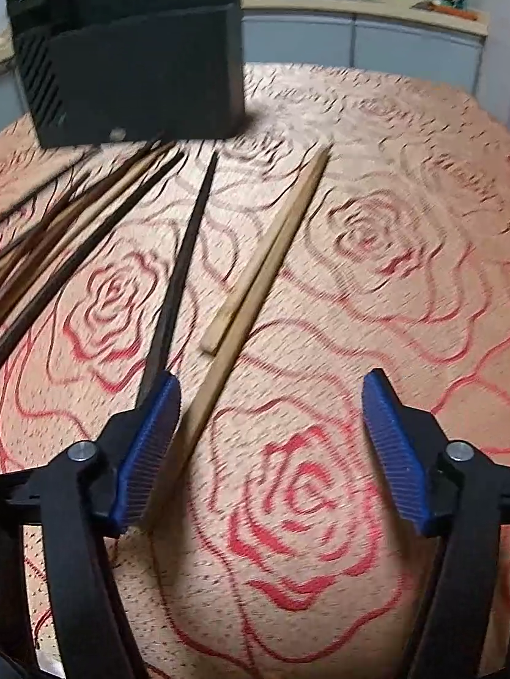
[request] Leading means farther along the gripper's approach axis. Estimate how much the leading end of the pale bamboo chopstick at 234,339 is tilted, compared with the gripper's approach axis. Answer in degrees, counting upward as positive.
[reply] 31
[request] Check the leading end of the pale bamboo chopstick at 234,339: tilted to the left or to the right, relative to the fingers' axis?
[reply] right
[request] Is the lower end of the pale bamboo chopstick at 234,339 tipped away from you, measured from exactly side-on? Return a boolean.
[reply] false
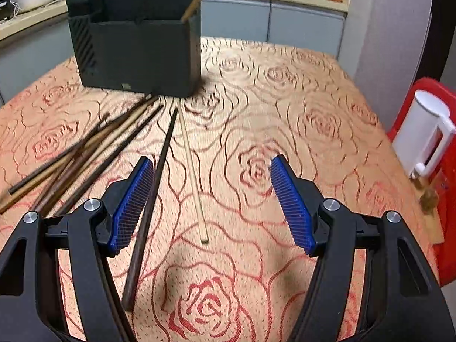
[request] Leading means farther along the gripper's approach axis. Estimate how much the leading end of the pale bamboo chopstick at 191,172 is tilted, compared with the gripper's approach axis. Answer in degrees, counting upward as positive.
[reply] 20
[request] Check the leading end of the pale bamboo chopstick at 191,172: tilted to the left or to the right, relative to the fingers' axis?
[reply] left
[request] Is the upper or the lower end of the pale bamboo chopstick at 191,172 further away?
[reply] upper
